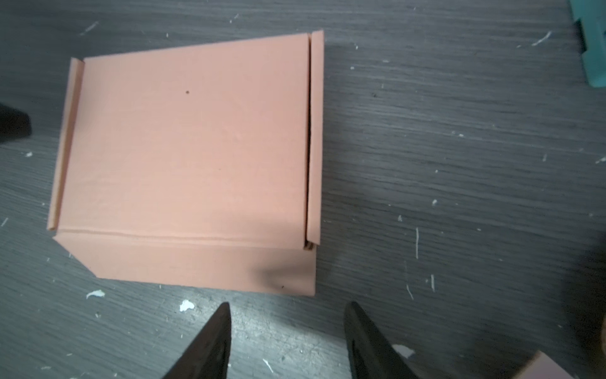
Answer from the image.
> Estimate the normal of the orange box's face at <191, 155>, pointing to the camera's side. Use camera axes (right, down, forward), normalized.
[-0.10, -0.16, -0.98]
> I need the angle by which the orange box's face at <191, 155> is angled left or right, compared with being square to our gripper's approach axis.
12 degrees left
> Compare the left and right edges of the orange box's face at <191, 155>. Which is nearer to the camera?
The right edge
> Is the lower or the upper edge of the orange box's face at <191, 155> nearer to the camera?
The lower edge
